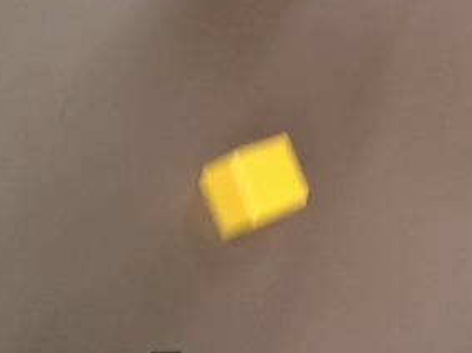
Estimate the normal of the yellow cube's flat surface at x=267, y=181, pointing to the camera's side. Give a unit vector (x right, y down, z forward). x=0.45, y=-0.17, z=-0.88
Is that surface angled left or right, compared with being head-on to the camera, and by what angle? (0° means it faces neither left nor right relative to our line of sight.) 29 degrees right.
